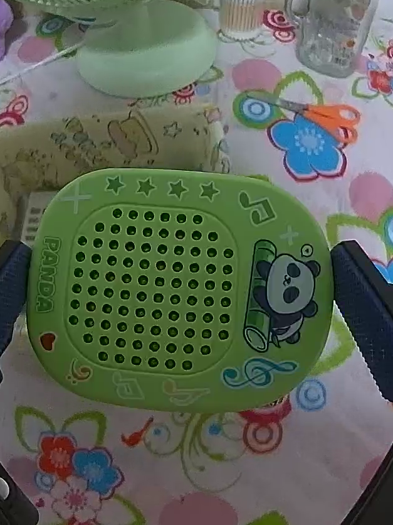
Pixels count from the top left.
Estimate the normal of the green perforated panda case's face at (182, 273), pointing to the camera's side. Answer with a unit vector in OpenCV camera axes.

(0.04, -0.10, -0.99)

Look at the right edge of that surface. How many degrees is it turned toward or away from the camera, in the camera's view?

0 degrees.

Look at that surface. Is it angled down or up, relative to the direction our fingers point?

Up.

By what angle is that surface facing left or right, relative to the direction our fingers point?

0 degrees.

